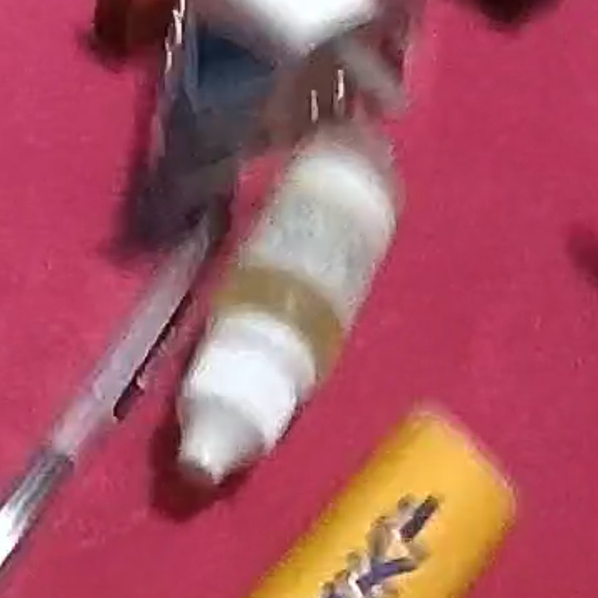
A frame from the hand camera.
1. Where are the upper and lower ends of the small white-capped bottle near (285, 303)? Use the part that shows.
(357, 121) and (202, 483)
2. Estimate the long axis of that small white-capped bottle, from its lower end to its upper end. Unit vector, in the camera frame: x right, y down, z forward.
(0.35, -0.76, 0.54)
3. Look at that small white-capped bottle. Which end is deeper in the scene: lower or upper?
upper
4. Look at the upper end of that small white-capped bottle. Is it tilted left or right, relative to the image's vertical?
right
